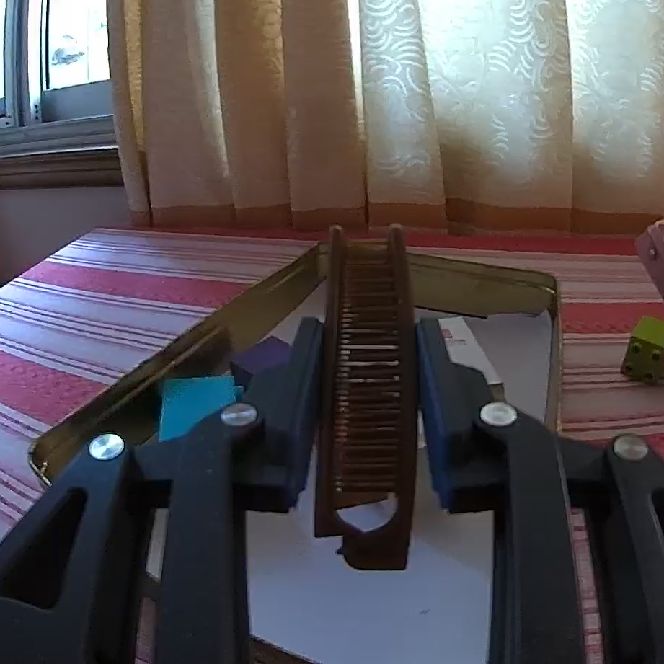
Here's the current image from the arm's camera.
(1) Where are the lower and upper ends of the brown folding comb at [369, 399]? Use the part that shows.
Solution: [365, 569] and [373, 226]
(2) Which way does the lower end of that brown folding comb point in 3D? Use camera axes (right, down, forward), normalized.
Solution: x=-0.07, y=0.88, z=-0.46
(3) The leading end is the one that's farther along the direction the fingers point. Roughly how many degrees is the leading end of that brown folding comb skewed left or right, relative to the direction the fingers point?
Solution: Right by 2°
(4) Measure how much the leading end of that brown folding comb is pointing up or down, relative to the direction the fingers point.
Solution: Up by 32°
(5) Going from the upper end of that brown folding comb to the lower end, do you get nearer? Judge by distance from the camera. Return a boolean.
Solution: True
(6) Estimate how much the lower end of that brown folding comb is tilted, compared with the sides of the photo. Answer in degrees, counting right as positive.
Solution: -1
